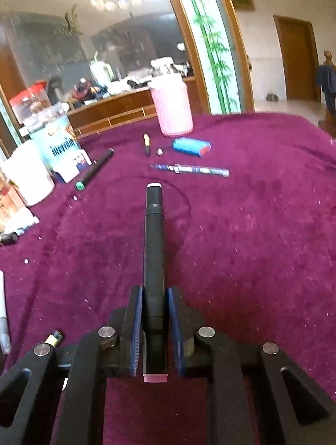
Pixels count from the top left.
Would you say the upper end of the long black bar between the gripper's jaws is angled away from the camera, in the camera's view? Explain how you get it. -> Ends: upper 154,183; lower 155,381
Axis, lower to upper (right, down, forward): (-0.04, -0.78, 0.63)
Result: Yes
